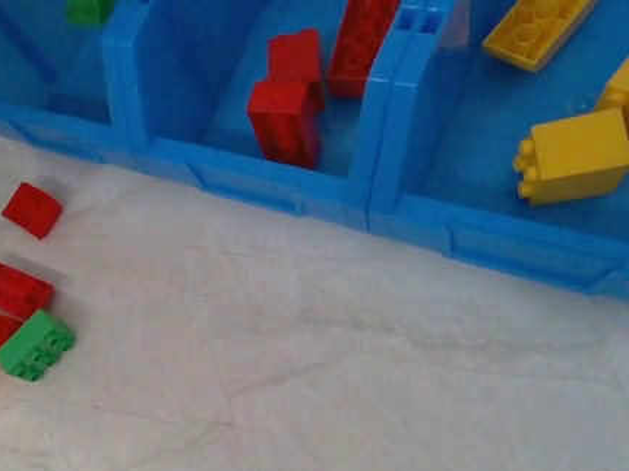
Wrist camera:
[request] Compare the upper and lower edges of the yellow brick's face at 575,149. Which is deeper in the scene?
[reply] Upper
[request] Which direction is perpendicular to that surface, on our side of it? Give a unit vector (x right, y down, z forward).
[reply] x=-0.14, y=-0.37, z=-0.92
